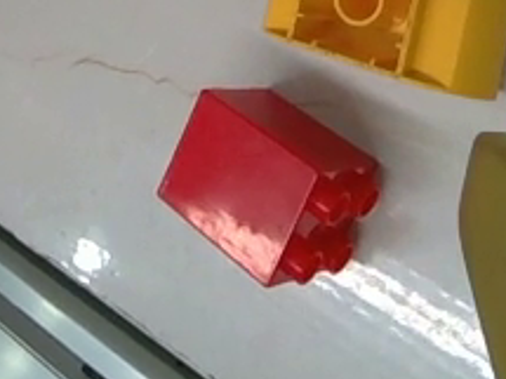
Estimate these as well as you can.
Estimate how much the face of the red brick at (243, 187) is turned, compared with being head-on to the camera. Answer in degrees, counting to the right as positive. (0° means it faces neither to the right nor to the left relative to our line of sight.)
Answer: -33
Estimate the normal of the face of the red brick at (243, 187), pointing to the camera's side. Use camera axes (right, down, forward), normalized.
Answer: [-0.54, 0.08, -0.84]
